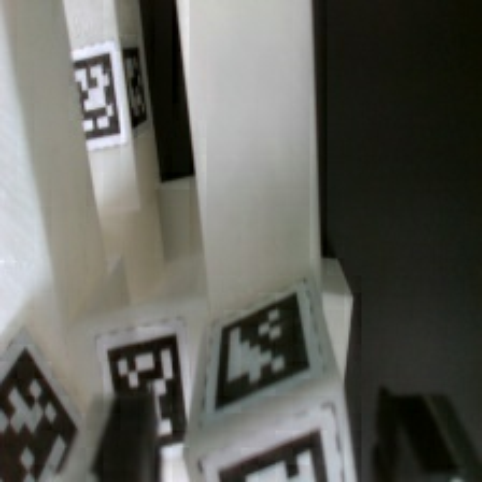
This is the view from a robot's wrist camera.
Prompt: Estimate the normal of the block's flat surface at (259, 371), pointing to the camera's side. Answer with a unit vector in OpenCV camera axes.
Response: x=-0.29, y=-0.90, z=-0.34

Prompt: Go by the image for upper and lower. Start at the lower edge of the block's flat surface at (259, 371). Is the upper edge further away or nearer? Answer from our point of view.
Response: Further away.

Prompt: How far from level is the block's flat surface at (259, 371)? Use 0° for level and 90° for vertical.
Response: 87 degrees.

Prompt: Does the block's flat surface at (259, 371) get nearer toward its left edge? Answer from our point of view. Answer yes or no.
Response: No.

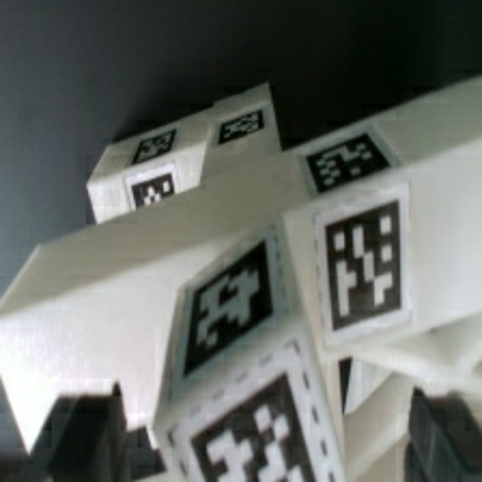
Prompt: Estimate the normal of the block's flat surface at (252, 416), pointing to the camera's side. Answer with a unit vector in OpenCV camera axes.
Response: x=0.02, y=0.37, z=-0.93

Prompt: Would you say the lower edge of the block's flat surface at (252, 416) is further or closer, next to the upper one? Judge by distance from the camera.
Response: Further.

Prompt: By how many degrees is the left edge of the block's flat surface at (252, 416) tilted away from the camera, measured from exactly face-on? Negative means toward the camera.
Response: -4

